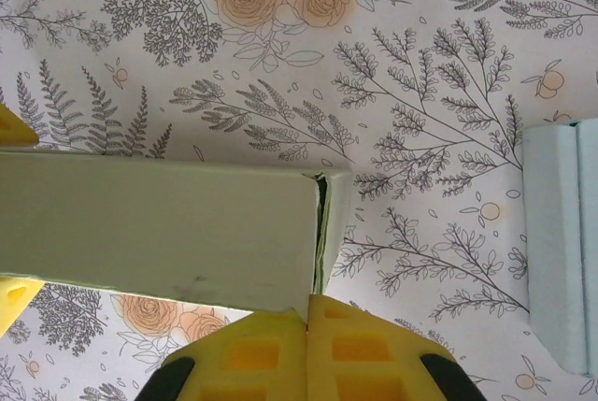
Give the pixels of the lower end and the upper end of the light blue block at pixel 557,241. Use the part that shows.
561,370 and 554,122
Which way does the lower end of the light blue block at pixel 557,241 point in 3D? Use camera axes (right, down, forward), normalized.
x=0.07, y=0.99, z=0.13
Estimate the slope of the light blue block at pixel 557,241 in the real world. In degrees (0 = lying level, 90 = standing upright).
1 degree.
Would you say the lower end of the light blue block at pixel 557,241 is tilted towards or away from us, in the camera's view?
Away.
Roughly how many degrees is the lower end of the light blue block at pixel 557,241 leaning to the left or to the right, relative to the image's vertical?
2 degrees right.
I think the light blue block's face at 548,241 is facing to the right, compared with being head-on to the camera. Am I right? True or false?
False.
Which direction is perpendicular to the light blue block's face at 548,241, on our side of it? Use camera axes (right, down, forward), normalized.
x=-0.97, y=0.06, z=0.23
